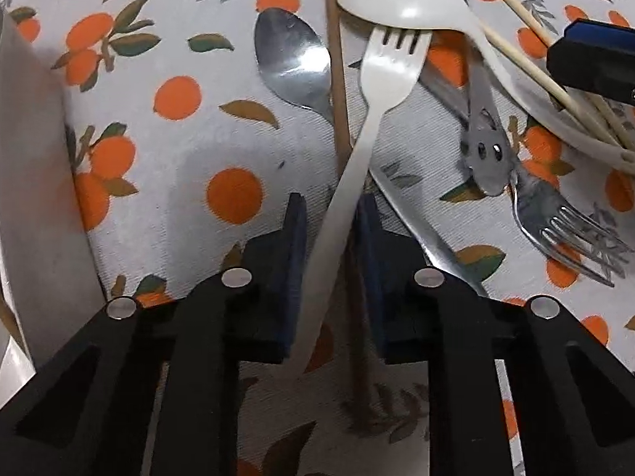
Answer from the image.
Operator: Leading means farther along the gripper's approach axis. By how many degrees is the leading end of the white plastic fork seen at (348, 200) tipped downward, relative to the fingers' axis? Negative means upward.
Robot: -45
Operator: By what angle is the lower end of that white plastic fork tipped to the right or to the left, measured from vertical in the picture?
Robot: To the left by 18 degrees.
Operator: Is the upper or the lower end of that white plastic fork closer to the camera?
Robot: The lower end.
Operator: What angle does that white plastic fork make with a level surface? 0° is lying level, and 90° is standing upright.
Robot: 1 degree.
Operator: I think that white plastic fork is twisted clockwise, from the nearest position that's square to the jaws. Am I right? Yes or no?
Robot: Yes.
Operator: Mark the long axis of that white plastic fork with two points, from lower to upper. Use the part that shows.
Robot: (287, 373) and (402, 23)
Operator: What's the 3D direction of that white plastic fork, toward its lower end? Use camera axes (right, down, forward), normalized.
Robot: x=-0.32, y=0.93, z=-0.16
